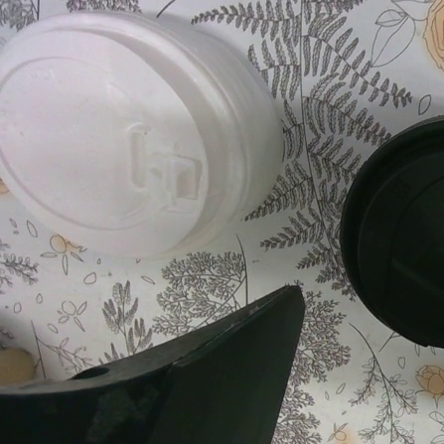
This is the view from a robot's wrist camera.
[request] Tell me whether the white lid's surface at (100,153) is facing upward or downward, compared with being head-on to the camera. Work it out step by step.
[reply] Normal (right, down, forward): x=-0.47, y=0.33, z=-0.82
Result: down
